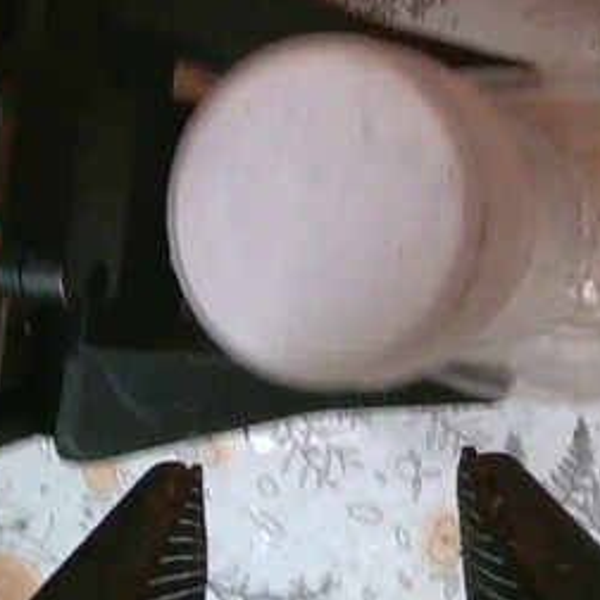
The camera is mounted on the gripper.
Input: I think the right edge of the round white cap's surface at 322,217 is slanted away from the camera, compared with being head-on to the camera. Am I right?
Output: no
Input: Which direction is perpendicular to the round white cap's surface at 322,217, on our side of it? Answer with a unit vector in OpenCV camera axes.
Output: x=-0.41, y=0.05, z=-0.91
